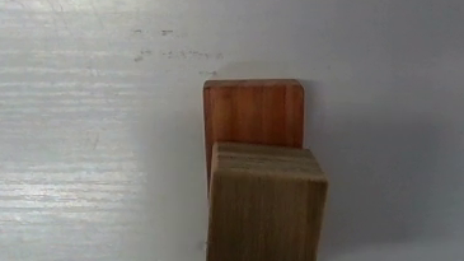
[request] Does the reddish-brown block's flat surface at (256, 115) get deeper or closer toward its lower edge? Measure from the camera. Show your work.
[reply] Normal (right, down, forward): [0.03, 0.20, -0.98]
Result: deeper
